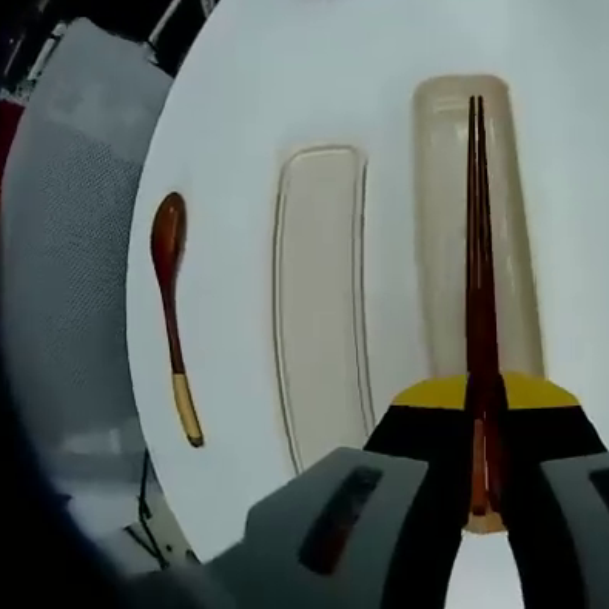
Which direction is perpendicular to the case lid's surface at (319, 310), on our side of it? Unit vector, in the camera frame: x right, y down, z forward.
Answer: x=-0.48, y=-0.01, z=-0.88
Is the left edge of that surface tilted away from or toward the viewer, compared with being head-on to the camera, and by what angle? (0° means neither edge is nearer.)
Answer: 26 degrees away
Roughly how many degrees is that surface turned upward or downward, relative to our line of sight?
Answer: 0 degrees
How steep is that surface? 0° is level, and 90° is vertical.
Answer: 0 degrees
